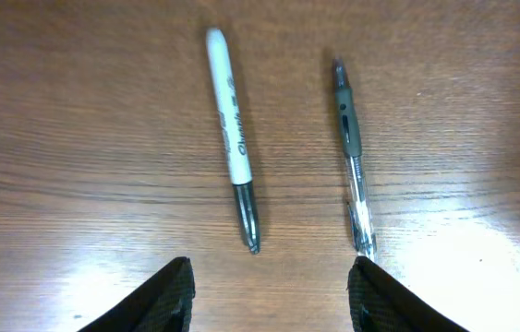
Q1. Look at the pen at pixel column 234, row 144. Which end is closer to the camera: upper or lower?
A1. the upper end

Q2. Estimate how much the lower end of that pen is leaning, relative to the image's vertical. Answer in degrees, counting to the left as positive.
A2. -11

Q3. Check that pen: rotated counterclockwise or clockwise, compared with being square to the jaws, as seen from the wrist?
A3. counterclockwise

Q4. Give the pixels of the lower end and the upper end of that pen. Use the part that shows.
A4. column 256, row 253 and column 212, row 28

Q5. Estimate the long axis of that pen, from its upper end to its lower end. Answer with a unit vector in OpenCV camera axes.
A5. [0.16, 0.95, 0.27]

